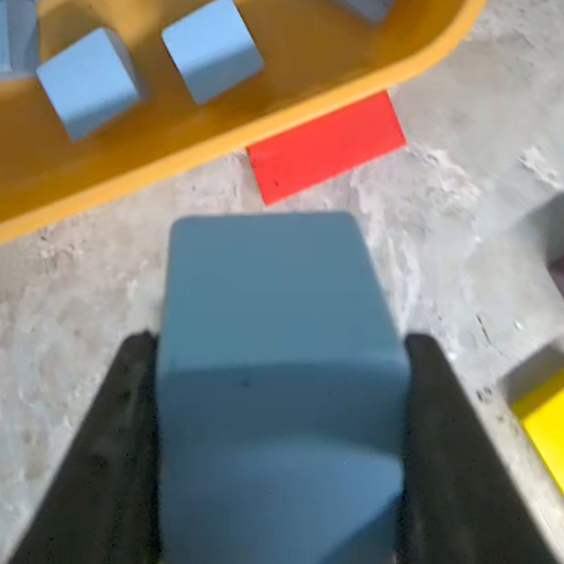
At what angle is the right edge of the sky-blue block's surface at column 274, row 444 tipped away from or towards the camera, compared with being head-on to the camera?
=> Away by 5°
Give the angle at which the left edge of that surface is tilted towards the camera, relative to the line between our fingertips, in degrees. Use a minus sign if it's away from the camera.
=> 4
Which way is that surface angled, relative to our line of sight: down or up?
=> Down
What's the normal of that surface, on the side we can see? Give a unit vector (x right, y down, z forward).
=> (0.08, 0.41, -0.91)
